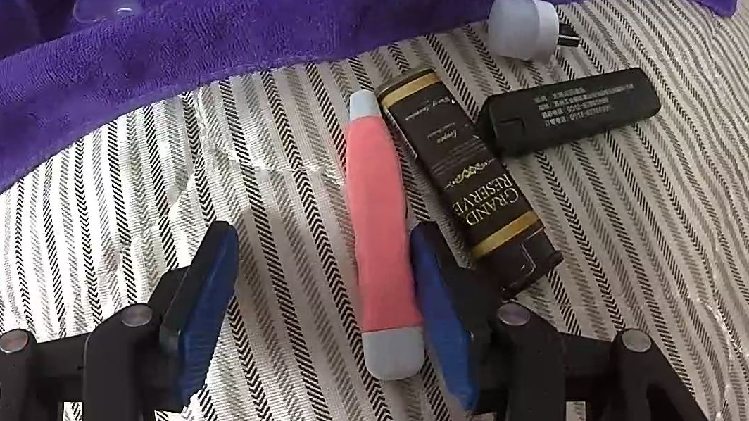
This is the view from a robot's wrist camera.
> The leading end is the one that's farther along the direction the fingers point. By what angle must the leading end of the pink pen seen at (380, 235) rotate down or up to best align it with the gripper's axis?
Turn it down by 49 deg
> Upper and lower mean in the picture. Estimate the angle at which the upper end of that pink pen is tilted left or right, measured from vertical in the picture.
Left by 5 deg
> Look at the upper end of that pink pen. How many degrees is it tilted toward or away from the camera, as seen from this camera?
Away by 11 deg
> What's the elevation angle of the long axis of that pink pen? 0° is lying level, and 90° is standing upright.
2 deg
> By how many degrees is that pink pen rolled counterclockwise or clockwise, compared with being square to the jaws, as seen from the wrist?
Counterclockwise by 4 deg
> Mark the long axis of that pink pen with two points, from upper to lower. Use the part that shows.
(365, 90) and (392, 380)
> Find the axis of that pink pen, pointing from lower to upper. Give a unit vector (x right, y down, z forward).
[-0.10, -0.97, 0.22]
